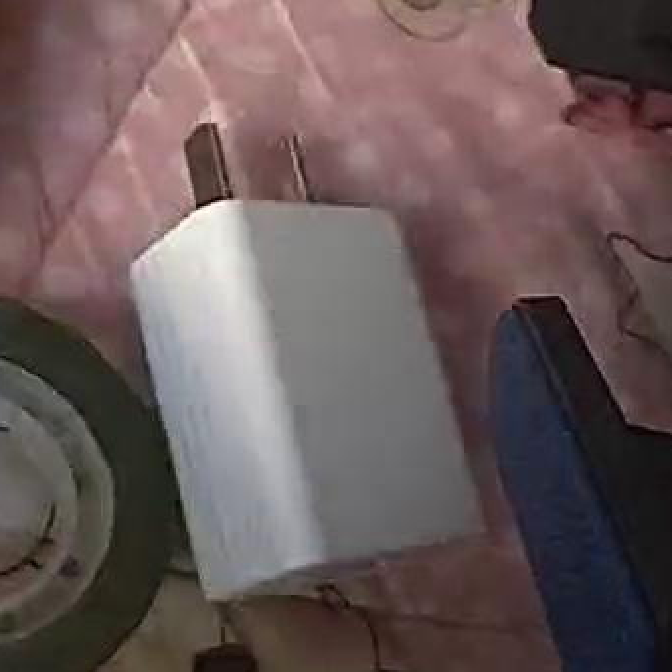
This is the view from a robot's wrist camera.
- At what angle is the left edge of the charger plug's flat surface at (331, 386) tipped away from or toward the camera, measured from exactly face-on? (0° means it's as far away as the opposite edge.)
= toward by 34 degrees
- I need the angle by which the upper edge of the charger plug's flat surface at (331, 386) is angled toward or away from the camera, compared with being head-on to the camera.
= away by 20 degrees
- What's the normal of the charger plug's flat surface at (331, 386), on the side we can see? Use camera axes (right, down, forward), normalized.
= x=0.54, y=-0.32, z=-0.78
